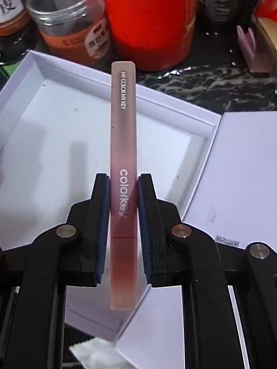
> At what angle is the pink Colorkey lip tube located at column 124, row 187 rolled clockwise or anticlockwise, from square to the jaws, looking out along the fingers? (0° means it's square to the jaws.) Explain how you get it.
Ends: upper column 124, row 61; lower column 124, row 311
Axis, lower to upper (right, down, forward): (-0.01, -1.00, 0.03)
Fingers: (-0.05, -0.51, 0.86)
Result: 0°
